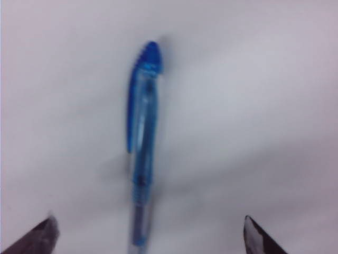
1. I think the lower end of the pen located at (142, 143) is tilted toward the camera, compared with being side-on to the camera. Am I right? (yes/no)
No.
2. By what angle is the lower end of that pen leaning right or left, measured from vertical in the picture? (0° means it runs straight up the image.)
2 degrees left.
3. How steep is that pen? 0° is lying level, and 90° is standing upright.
2 degrees.
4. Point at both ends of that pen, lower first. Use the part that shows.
(138, 253) and (144, 40)
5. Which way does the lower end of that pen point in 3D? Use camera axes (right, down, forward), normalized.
x=-0.06, y=0.93, z=0.37
